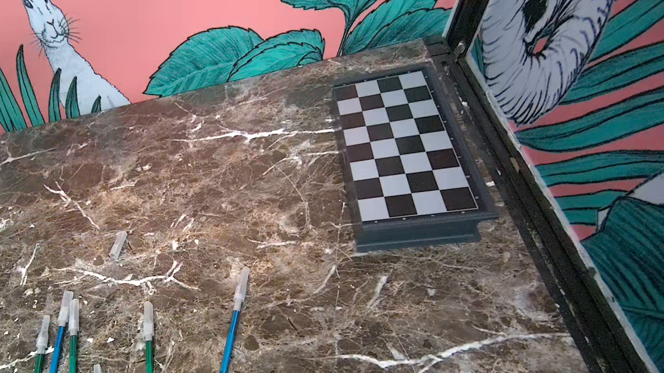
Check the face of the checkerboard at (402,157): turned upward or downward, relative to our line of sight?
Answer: Up.
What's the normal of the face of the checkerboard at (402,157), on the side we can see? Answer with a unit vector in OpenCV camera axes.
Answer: (0.07, -0.68, -0.73)
